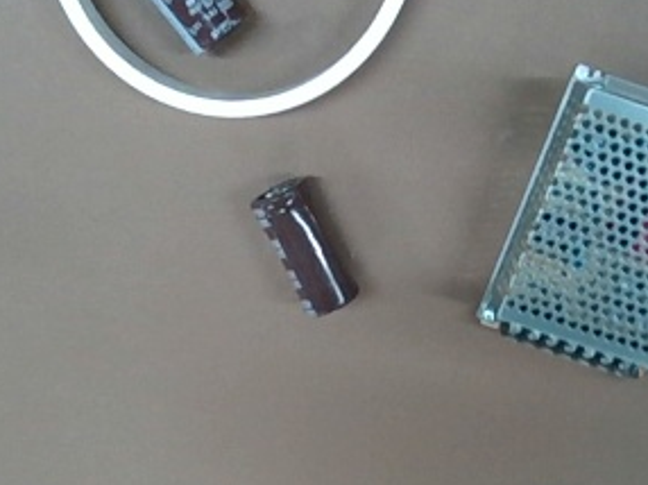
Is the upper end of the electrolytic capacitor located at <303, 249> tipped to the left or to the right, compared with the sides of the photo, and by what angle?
To the left by 29 degrees
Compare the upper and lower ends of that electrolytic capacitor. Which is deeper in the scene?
The lower end
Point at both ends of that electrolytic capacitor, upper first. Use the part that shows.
<270, 187> and <337, 309>
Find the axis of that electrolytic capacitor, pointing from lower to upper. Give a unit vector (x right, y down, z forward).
x=-0.47, y=-0.87, z=-0.17
